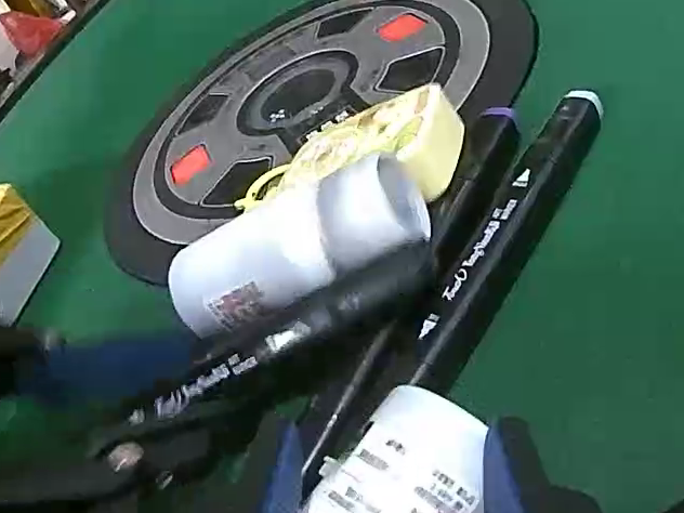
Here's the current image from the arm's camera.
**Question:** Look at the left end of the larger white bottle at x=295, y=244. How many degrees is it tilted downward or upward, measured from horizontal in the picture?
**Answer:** 26° down

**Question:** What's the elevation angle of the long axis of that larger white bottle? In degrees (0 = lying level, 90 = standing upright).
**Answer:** 7°

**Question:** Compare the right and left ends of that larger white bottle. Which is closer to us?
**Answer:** right

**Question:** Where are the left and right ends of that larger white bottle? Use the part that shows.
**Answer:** x=172, y=304 and x=419, y=186

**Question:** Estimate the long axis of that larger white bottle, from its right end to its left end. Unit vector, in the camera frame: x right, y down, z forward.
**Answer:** [-0.84, 0.38, 0.38]

